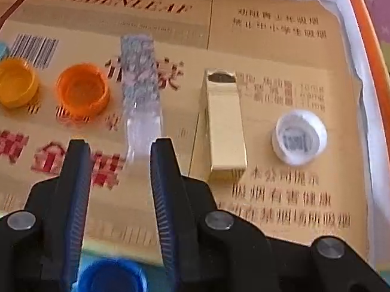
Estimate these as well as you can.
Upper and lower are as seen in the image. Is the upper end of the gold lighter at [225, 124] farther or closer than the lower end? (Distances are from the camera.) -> farther
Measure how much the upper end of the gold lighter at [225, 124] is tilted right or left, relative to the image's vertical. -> left by 7°
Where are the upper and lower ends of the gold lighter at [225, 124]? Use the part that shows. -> [218, 68] and [231, 180]
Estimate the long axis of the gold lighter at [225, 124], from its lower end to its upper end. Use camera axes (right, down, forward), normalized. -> [-0.06, -0.90, 0.43]
